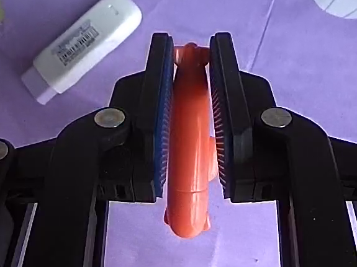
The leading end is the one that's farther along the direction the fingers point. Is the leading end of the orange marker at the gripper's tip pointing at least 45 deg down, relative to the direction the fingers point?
no
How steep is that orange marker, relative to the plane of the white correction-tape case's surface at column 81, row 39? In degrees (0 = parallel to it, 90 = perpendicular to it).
18 deg
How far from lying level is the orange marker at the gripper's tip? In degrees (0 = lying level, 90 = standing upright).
24 deg
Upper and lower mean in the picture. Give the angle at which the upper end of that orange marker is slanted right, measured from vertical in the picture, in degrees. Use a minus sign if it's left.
0
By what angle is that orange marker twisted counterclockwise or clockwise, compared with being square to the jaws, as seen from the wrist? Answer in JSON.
{"direction": "none", "degrees": 0}
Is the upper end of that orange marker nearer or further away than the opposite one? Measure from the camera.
nearer
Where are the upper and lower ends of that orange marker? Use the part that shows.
column 191, row 43 and column 190, row 238
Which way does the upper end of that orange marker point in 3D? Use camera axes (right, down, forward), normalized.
(0.00, -0.97, -0.25)
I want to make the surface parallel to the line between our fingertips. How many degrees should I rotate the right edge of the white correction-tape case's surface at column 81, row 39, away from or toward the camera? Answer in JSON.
{"turn": "away", "degrees": 2}
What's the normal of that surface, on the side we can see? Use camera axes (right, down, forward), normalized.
(-0.06, -0.07, -1.00)
